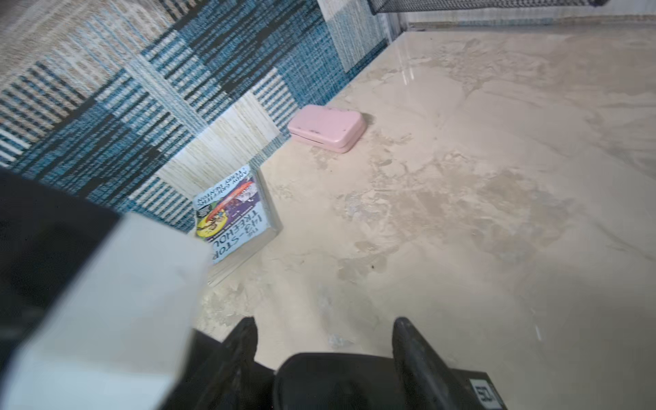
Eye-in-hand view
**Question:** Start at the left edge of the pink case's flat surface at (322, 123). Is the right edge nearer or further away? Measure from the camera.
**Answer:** nearer

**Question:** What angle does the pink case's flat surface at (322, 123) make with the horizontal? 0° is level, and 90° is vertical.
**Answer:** 1 deg

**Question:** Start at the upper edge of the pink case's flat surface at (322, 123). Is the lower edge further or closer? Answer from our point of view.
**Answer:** closer

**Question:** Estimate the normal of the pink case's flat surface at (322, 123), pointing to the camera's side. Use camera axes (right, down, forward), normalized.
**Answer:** (-0.44, -0.55, -0.71)

